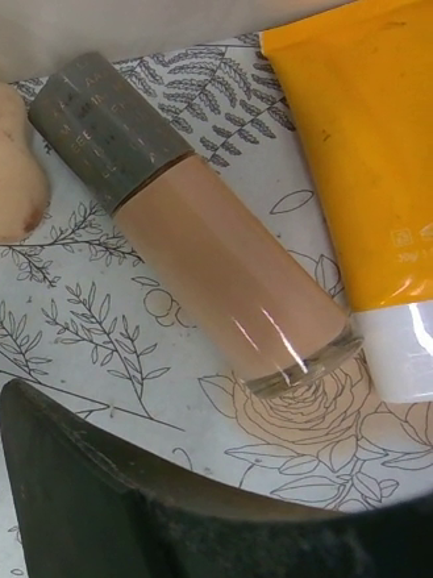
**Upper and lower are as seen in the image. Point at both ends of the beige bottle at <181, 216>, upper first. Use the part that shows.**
<57, 72> and <318, 378>

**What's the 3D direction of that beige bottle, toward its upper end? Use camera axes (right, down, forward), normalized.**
(-0.59, -0.80, -0.06)

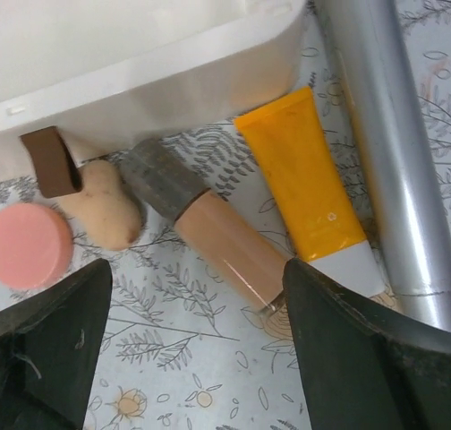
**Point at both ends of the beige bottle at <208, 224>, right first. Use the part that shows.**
<286, 301> and <132, 148>

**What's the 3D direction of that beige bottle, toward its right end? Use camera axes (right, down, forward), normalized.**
(0.71, 0.70, -0.11)

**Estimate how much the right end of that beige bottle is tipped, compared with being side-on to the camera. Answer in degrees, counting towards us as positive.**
8

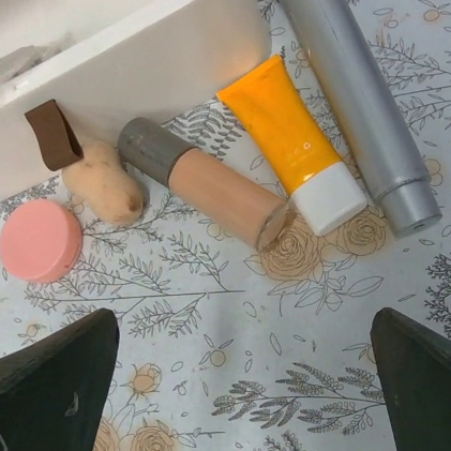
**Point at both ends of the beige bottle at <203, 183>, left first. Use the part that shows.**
<123, 128> and <278, 236>

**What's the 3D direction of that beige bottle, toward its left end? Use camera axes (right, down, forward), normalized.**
(-0.75, -0.54, 0.39)

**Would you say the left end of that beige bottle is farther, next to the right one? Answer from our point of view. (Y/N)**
Y

